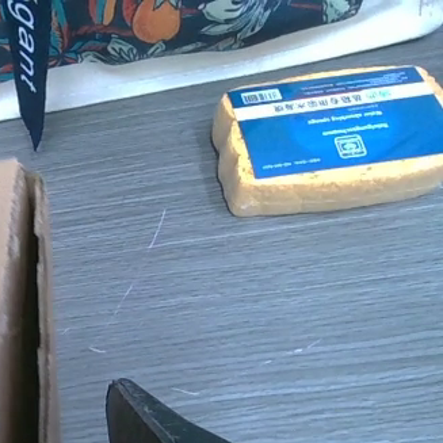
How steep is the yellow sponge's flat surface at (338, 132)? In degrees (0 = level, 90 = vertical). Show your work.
Normal (right, down, forward): (0.21, -0.53, -0.82)
Up: (0.20, -0.57, -0.80)
Result: 2 degrees.
